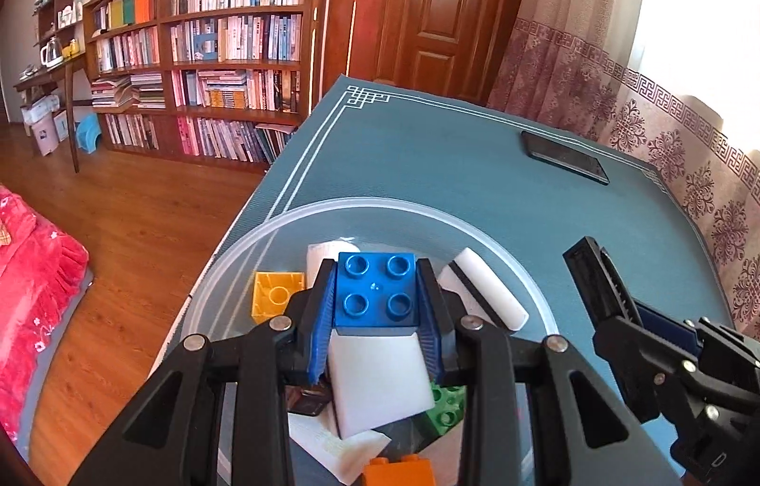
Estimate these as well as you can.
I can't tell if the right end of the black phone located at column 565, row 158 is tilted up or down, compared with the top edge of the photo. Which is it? Down
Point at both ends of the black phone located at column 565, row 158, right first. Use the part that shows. column 611, row 177 and column 518, row 140
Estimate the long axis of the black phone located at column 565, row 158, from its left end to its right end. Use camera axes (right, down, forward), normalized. [0.96, 0.29, -0.06]
